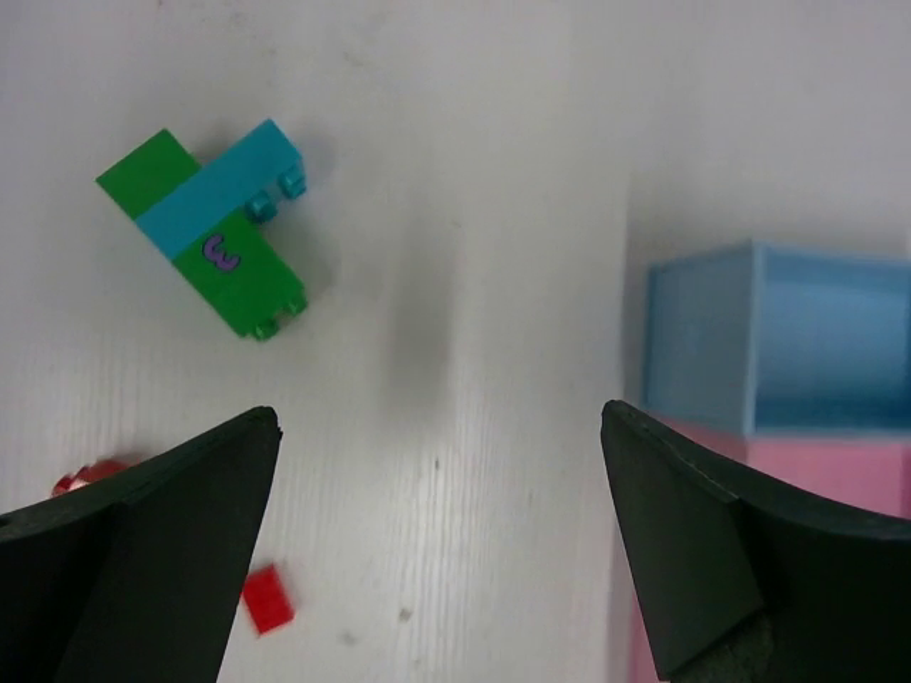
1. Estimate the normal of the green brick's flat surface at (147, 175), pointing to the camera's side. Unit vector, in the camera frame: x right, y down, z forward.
x=0.17, y=-0.02, z=-0.98
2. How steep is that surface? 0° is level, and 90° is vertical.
2 degrees.
